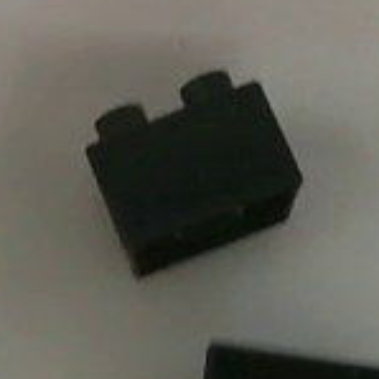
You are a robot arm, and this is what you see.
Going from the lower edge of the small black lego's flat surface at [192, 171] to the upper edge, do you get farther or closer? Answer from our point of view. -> Farther.
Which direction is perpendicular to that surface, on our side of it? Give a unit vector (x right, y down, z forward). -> [-0.02, -0.28, -0.96]
